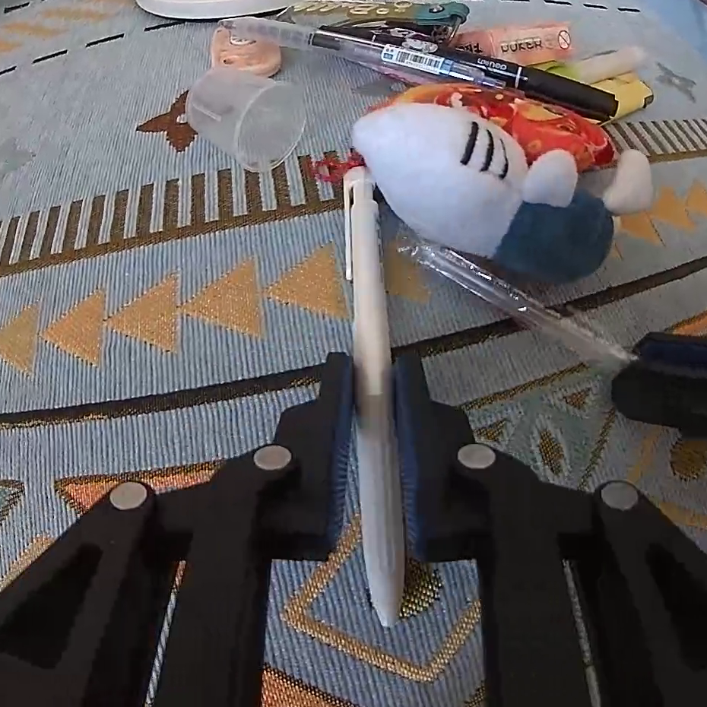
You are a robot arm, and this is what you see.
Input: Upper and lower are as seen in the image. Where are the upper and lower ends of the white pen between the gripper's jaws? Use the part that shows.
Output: (358, 166) and (390, 626)
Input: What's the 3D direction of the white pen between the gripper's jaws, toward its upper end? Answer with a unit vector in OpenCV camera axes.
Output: (-0.05, -0.94, 0.35)
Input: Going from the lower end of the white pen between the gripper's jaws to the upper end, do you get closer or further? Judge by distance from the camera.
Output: Further
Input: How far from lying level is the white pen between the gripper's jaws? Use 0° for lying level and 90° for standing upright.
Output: 2°
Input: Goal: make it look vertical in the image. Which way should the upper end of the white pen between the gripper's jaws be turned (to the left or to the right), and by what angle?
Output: Turn it 4° to the right
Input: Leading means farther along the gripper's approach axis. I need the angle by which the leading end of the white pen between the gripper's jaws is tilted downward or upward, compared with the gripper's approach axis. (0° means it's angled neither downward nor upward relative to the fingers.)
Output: 41° upward
